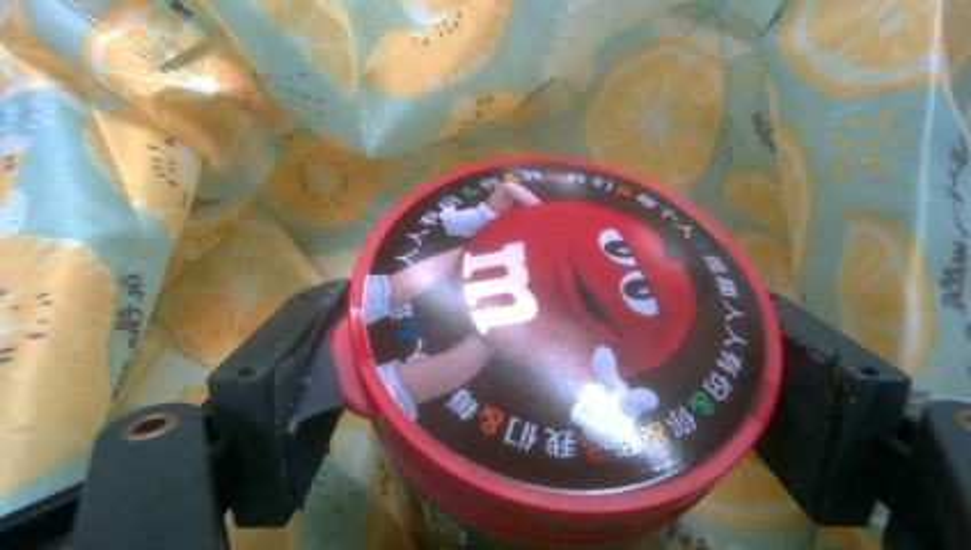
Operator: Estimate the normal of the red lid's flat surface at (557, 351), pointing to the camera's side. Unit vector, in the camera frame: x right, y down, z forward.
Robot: [0.04, -0.61, -0.79]
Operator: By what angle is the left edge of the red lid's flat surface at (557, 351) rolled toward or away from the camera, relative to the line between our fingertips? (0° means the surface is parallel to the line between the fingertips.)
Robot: 2° toward the camera
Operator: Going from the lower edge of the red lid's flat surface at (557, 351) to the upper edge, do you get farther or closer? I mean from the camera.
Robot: farther
